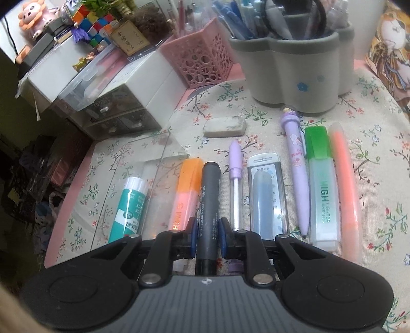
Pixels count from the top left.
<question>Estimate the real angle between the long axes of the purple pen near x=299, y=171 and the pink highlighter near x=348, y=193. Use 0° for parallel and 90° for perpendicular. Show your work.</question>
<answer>Ends: lower x=303, y=236; upper x=287, y=107
Axis, upper to lower (right, down, forward): [-0.08, 0.89, -0.45]
Other ends: upper x=333, y=123; lower x=350, y=264
Other axis, lower to upper: [0.18, -0.85, 0.49]
Result: 7°</answer>
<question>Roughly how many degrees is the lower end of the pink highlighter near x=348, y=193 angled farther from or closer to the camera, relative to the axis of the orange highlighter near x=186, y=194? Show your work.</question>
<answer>Ends: lower x=350, y=264; upper x=333, y=123
Axis, upper to lower (right, down, forward): [-0.18, 0.85, -0.49]
Other ends: lower x=178, y=232; upper x=194, y=156
Other axis, upper to lower: [-0.14, 0.82, -0.55]
Result: 1° farther</answer>
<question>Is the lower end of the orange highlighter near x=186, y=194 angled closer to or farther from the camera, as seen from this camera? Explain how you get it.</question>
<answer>Ends: lower x=178, y=232; upper x=194, y=156
Axis, upper to lower (right, down, forward): [-0.14, 0.82, -0.55]
Result: closer</answer>
